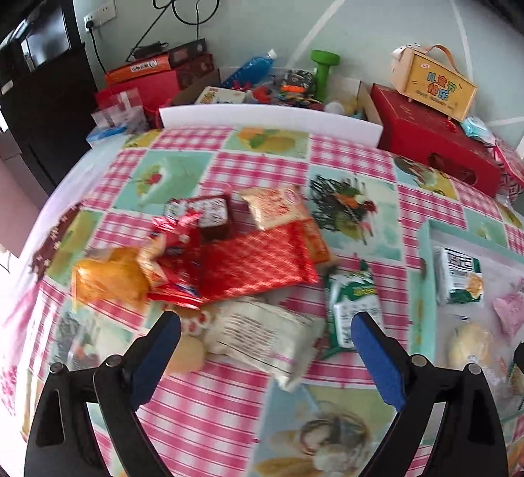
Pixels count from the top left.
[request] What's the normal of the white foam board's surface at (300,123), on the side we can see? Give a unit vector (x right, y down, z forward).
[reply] (-0.21, 0.63, -0.75)
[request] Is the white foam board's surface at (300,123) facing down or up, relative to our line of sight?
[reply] down
